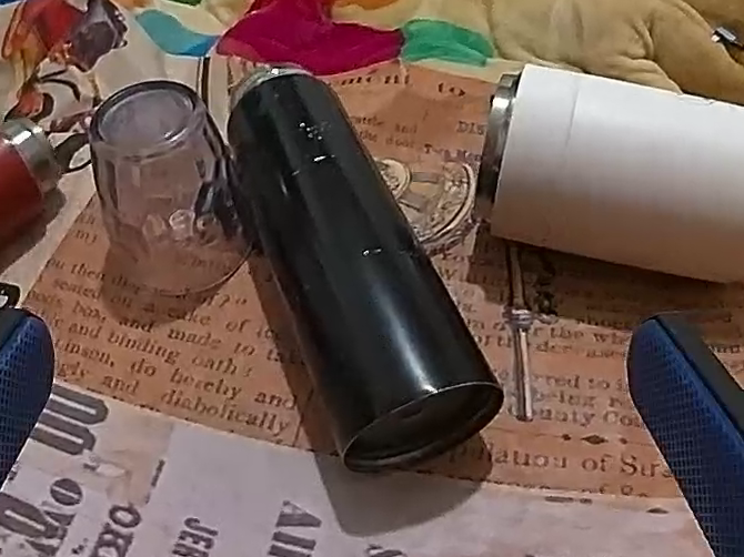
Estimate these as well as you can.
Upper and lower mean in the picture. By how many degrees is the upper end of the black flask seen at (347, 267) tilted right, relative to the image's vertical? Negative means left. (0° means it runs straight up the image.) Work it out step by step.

Ends: upper (249, 78); lower (448, 453)
Result: -28

